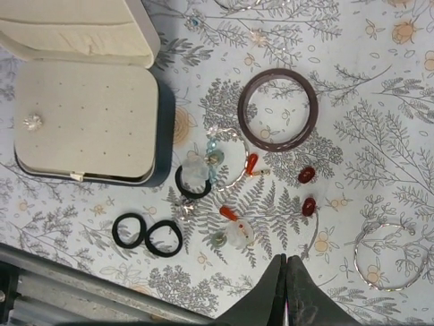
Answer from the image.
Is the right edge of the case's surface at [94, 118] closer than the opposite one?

yes

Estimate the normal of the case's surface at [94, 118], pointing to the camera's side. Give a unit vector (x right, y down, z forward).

x=-0.35, y=-0.06, z=-0.94

